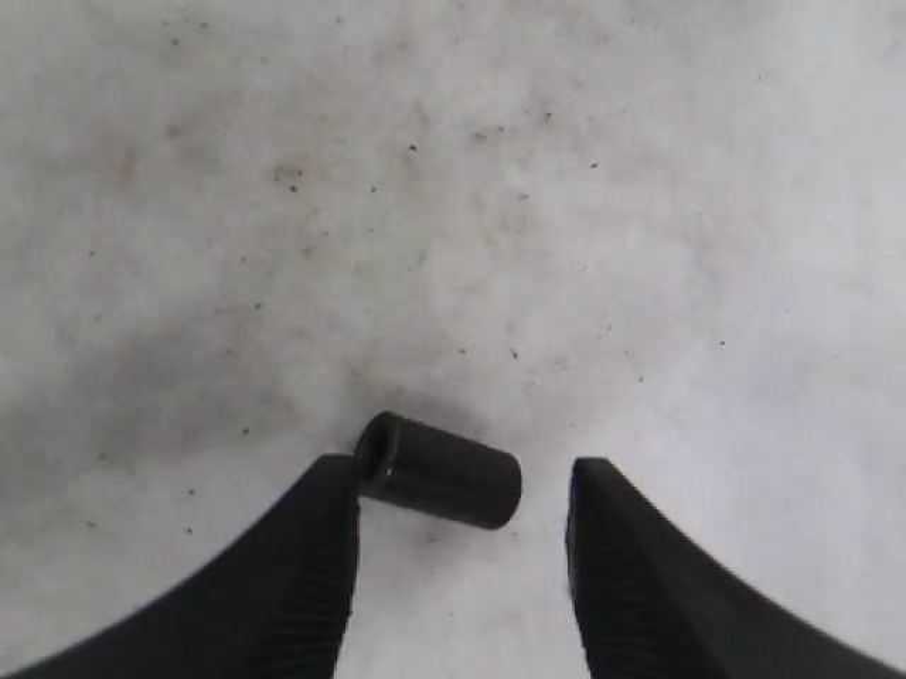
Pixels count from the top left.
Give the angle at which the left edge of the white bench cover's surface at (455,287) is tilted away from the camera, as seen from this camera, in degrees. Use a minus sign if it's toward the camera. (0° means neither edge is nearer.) -30
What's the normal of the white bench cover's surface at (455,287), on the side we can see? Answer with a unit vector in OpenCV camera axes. x=0.50, y=0.04, z=-0.86
